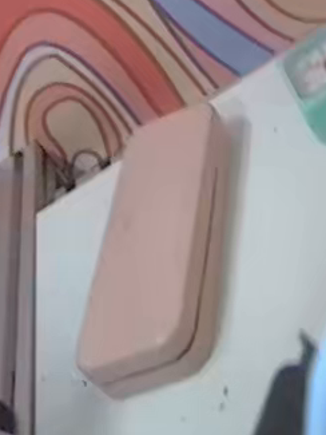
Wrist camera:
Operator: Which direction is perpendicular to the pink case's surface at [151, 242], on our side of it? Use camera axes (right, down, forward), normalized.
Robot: x=-0.53, y=-0.58, z=-0.62
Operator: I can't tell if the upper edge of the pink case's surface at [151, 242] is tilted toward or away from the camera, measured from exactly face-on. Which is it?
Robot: away
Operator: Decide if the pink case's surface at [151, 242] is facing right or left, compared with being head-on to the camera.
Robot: left
